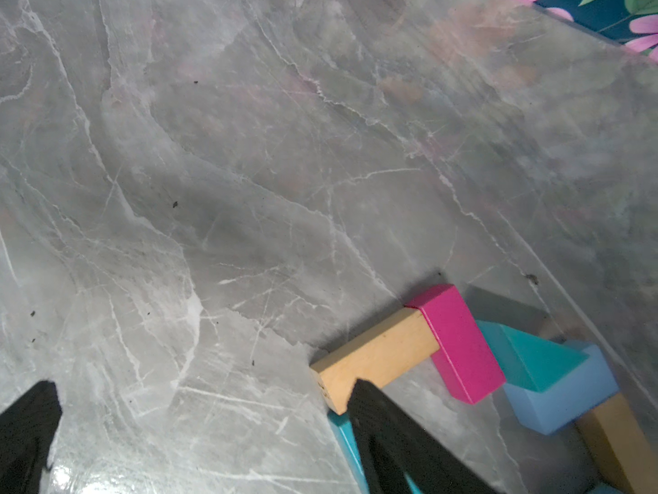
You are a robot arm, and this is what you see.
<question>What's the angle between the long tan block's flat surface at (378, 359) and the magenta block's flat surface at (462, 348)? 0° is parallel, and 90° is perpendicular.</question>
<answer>2 degrees</answer>
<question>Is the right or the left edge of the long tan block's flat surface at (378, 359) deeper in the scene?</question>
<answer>the right edge</answer>
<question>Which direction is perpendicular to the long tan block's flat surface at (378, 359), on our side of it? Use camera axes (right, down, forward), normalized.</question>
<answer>(0.42, -0.14, -0.90)</answer>
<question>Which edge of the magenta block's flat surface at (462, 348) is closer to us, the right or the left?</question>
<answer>the left edge</answer>
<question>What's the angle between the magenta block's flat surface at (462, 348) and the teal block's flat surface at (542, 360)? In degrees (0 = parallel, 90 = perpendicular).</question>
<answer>1 degree</answer>
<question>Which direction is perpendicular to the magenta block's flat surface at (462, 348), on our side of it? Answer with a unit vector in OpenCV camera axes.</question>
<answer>(0.41, -0.10, -0.90)</answer>
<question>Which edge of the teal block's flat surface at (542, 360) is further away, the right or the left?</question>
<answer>the right edge</answer>
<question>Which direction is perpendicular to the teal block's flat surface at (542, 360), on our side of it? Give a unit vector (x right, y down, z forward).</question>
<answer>(0.44, -0.10, -0.89)</answer>
